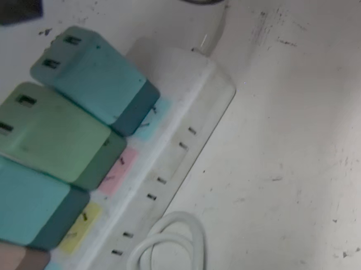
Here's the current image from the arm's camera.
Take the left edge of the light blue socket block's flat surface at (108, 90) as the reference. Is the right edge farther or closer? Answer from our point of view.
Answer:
Farther.
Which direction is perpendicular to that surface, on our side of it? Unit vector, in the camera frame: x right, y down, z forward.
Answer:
x=0.58, y=0.20, z=-0.79
